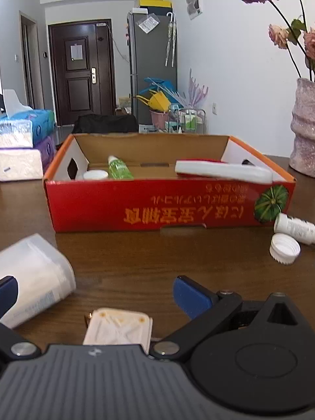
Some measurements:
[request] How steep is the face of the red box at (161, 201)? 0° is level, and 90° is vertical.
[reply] 87°.
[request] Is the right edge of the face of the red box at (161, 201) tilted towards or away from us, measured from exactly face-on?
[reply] Away.
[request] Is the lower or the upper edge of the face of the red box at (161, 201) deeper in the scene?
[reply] Lower.
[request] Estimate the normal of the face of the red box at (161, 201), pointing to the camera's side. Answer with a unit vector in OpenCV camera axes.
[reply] [0.17, 0.56, -0.81]
